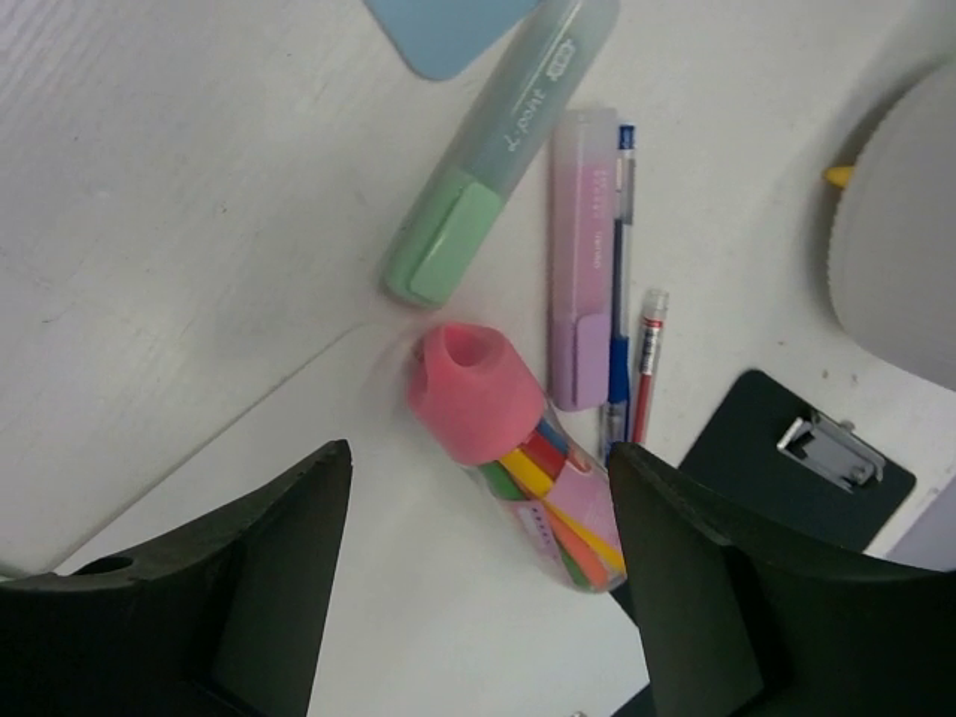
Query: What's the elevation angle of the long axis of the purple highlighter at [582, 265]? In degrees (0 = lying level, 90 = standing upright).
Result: 3°
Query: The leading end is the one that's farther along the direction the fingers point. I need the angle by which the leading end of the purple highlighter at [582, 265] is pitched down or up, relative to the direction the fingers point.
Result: 64° up
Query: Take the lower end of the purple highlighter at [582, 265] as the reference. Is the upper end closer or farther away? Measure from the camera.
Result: Closer
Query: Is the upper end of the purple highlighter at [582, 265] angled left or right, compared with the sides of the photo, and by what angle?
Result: 2° right
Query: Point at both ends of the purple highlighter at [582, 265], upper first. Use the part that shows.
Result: [589, 108] and [576, 410]
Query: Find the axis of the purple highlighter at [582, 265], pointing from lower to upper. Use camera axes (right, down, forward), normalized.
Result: x=-0.02, y=-0.93, z=-0.37
